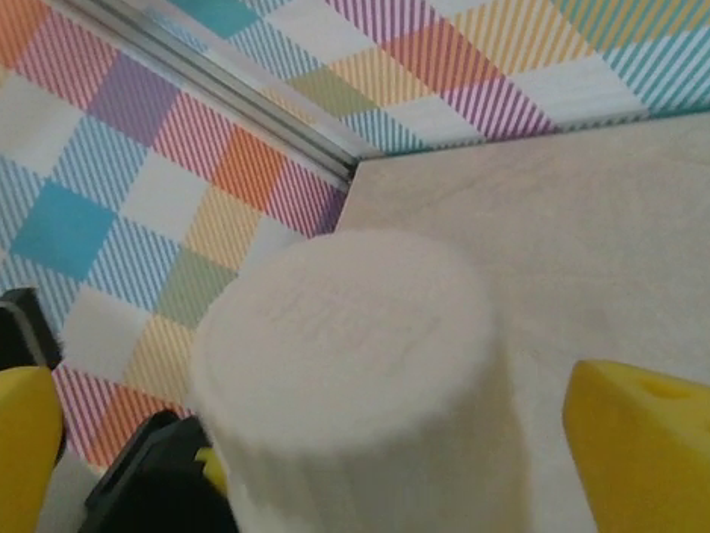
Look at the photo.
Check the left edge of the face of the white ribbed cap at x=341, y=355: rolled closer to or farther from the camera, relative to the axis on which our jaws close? Farther.
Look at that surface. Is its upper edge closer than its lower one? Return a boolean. False
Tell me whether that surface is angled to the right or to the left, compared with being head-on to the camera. Left.
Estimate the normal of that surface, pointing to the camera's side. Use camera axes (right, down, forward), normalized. [-0.17, -0.78, -0.60]
